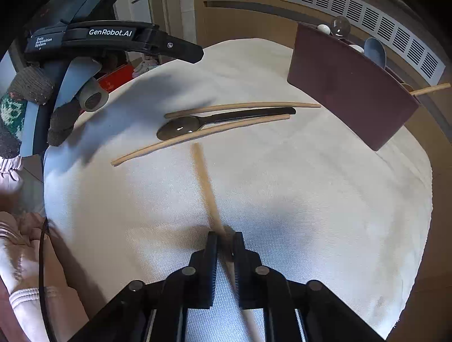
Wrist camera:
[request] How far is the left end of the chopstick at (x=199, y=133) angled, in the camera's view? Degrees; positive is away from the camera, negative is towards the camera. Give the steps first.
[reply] Ends: left (x=111, y=164); right (x=290, y=115)
Axis, right to left (right, down, forward): (-0.94, 0.28, -0.20)
Result: -9
